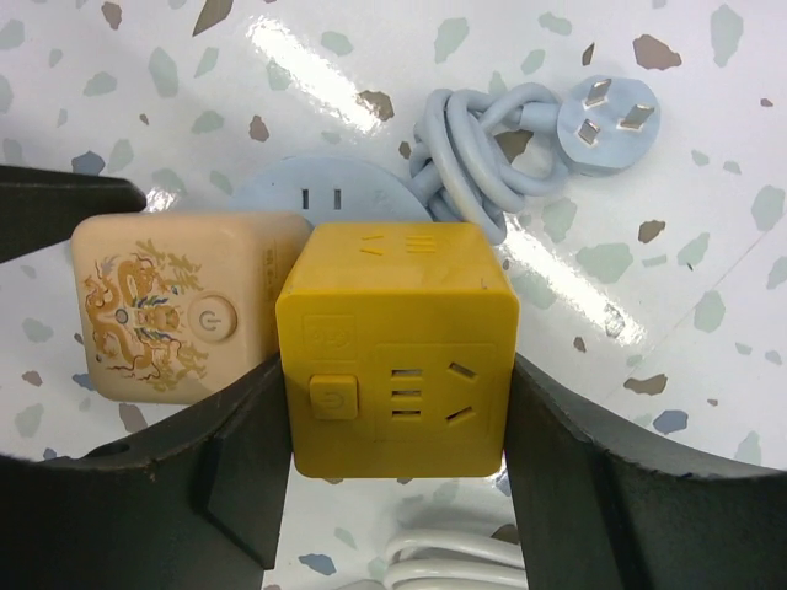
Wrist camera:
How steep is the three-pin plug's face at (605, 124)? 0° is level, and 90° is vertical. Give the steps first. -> Normal (right, down, forward): [-0.02, 0.06, -1.00]
Up: [-0.08, 0.17, -0.98]
Result: 7°
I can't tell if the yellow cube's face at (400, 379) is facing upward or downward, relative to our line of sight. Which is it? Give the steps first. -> Normal (right, down, forward): [-0.01, 0.31, -0.95]
Result: downward
